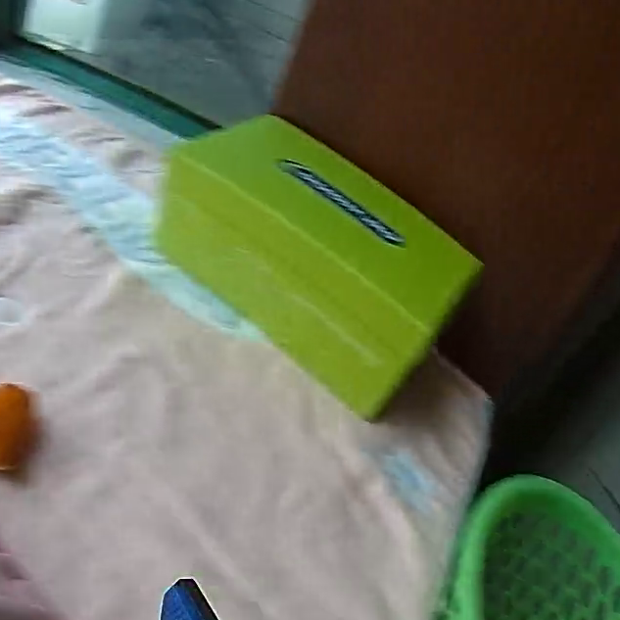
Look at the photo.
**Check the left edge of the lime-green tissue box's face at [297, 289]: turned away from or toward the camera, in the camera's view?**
Away from the camera

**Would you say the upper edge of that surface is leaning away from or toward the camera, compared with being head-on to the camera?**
Toward the camera

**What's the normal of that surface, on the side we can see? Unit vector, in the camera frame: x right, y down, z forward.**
(-0.48, 0.37, -0.79)

